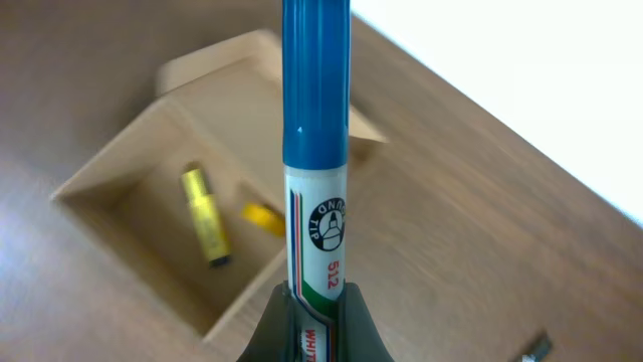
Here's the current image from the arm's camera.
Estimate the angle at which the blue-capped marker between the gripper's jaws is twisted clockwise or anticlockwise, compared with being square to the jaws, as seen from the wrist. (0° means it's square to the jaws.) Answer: anticlockwise by 1°
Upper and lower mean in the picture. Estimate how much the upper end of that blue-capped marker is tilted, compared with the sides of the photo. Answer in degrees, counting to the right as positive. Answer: -1
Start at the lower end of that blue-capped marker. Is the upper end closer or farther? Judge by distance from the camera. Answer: closer
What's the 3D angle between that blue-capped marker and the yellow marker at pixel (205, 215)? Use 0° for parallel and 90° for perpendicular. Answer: 28°
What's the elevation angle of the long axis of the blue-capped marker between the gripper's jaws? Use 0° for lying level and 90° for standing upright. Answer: 23°
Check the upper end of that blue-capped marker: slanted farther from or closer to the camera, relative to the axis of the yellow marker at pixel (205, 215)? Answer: closer to the camera
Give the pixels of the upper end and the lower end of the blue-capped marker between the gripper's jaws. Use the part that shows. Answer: (313, 0) and (318, 360)
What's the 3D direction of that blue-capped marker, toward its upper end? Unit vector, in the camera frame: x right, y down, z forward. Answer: (-0.01, -0.97, -0.24)
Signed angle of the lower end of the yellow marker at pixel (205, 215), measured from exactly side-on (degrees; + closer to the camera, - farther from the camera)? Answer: 7
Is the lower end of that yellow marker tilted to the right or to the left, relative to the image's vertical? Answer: to the right
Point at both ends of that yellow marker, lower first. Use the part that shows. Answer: (220, 265) and (189, 165)
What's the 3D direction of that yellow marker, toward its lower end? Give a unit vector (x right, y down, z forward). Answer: (0.34, 0.93, -0.11)
